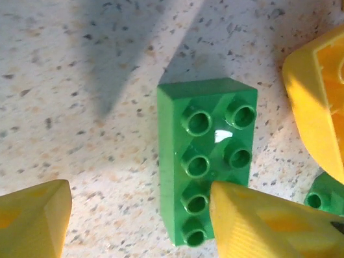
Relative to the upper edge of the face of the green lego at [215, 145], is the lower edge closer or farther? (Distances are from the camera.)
Farther.
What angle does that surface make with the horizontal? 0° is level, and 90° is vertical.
3 degrees.
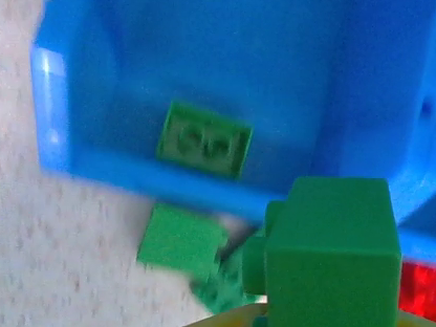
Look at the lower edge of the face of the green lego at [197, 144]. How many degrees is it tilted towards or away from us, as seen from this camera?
2 degrees away.
